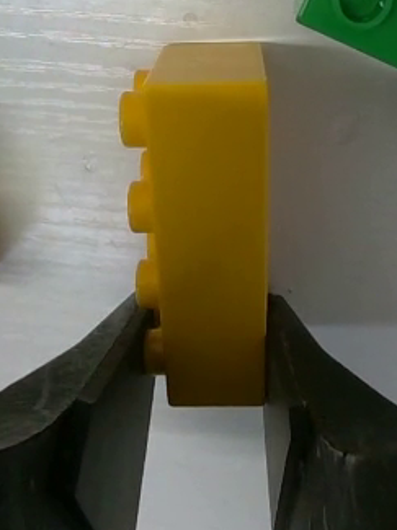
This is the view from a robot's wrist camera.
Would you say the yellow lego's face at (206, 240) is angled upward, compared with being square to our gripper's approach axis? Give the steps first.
Normal (right, down, forward): x=-0.05, y=0.55, z=-0.83
Fingers: x=0.04, y=-0.80, z=0.60
Result: Yes

